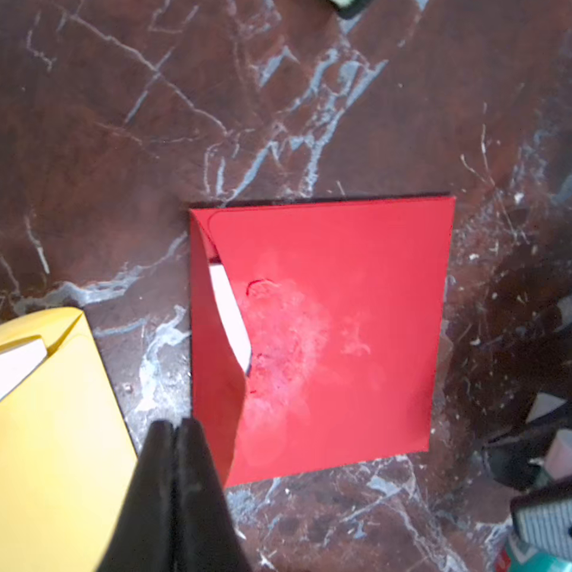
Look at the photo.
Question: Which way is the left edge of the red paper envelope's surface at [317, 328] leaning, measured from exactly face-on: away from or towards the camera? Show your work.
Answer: Normal (right, down, forward): (0.43, 0.32, -0.84)
Result: Towards.

